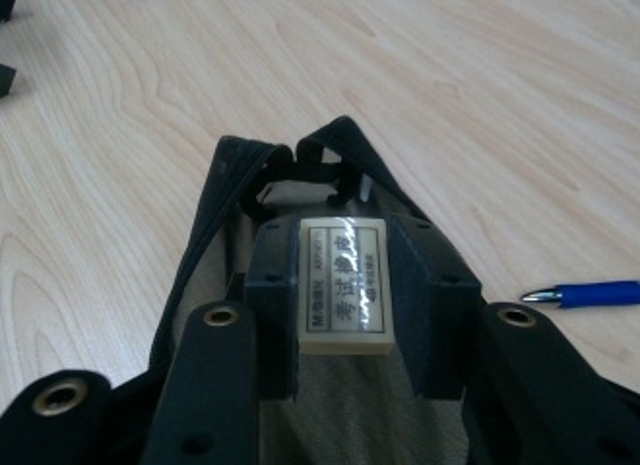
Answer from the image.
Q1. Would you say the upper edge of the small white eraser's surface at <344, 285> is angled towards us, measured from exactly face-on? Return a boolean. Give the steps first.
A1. Normal (right, down, forward): [0.06, -0.52, -0.85]
Result: False

